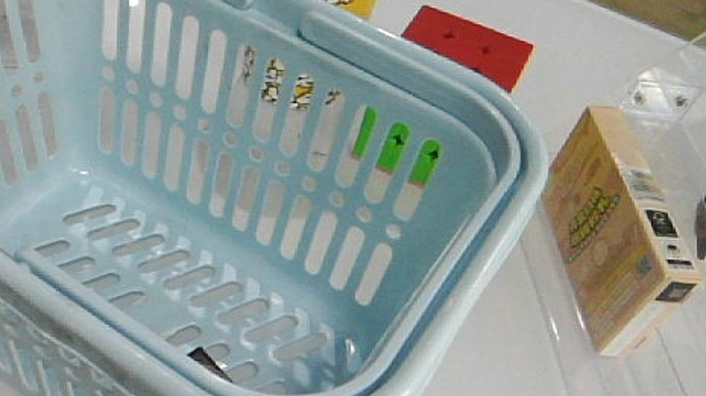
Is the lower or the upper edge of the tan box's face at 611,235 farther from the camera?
upper
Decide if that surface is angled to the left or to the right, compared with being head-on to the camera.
left
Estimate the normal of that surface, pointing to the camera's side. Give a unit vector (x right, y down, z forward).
x=-0.96, y=-0.10, z=-0.26
